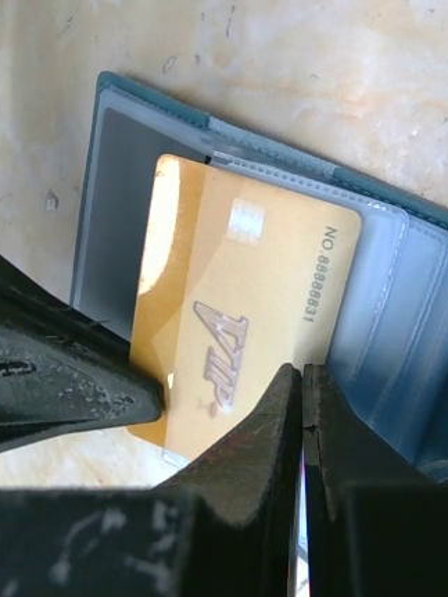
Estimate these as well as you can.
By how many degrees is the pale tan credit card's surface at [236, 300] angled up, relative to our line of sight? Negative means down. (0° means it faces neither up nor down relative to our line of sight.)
-15

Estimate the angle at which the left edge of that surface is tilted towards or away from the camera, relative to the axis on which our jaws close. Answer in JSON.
{"direction": "away", "degrees": 24}

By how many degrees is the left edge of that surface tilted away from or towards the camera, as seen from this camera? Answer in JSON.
{"direction": "away", "degrees": 32}

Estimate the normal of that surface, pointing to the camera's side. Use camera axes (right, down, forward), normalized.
(-0.53, 0.22, -0.82)

